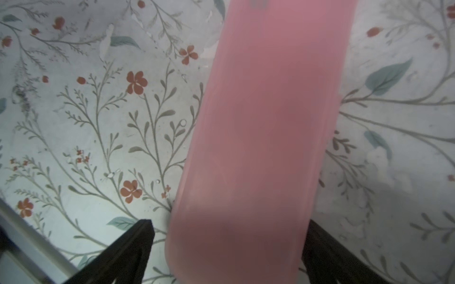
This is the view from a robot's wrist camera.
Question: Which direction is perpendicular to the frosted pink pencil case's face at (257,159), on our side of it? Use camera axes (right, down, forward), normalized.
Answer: x=-0.11, y=-0.11, z=-0.99

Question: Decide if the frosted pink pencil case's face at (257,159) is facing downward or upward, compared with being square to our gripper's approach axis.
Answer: Up

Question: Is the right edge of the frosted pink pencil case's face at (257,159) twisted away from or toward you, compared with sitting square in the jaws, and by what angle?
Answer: 7 degrees toward

